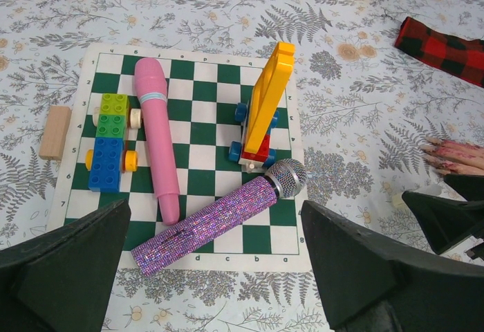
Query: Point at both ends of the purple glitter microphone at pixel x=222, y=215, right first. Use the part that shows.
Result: x=304, y=166 and x=137, y=265
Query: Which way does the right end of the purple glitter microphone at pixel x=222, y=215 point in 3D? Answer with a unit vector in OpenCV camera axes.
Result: [0.83, -0.46, 0.33]
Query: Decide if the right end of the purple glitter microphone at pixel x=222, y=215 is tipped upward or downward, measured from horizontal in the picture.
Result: Up.
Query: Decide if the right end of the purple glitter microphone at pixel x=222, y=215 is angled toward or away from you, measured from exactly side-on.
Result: Away.
